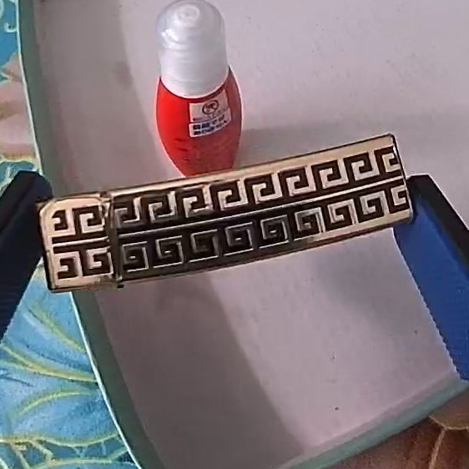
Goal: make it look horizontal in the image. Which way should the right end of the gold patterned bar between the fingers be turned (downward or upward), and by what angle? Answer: Turn it 13° down
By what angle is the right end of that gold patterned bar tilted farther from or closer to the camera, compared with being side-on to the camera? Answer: 3° farther
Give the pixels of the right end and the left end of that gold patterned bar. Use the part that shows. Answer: x=404, y=172 and x=42, y=254
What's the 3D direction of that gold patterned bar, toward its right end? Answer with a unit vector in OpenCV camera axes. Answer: [0.97, -0.23, 0.05]
